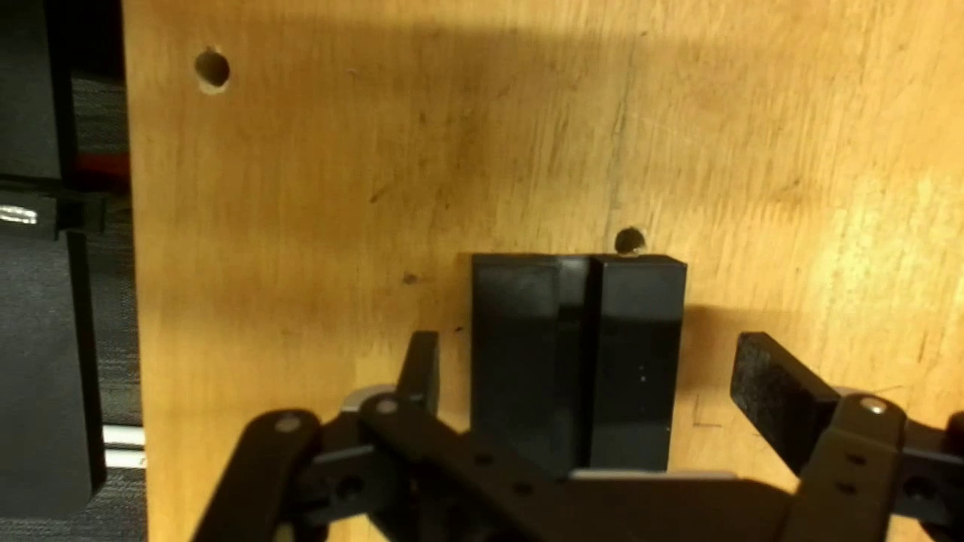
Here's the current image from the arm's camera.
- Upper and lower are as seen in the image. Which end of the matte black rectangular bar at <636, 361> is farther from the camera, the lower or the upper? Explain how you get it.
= Ends: upper <648, 254>; lower <623, 473>
Axis, lower to upper (right, down, forward): x=0.05, y=-0.98, z=-0.21
Result: lower
